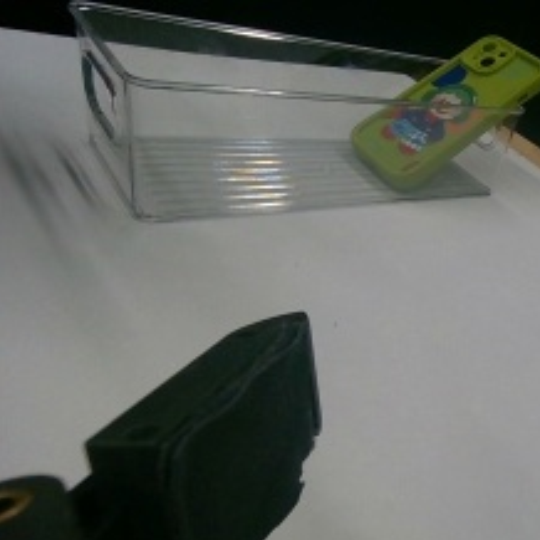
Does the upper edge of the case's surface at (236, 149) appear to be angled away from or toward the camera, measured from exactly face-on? Toward.
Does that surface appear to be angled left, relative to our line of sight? No.
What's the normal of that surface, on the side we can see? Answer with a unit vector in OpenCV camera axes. [0.38, 0.71, -0.59]
